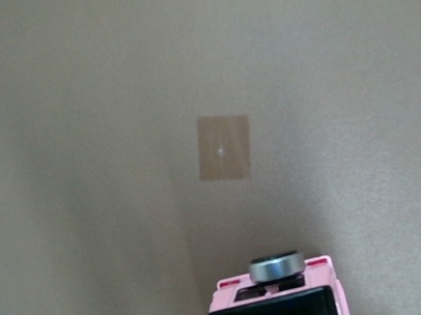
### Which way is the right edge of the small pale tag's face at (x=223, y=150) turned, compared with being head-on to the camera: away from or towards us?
towards

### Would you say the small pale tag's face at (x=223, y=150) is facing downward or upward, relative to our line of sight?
up

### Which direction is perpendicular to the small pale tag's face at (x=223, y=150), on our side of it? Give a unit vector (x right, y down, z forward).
x=-0.21, y=-0.16, z=-0.97

